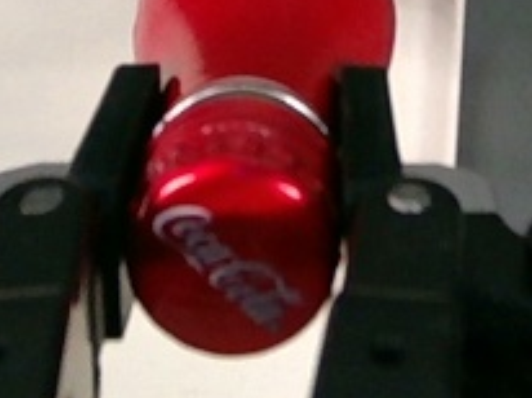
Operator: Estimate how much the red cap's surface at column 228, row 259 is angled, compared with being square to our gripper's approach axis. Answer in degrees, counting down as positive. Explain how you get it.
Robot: Normal (right, down, forward): x=-0.04, y=0.57, z=-0.82
Fingers: x=0.03, y=-0.50, z=0.86
Result: 5
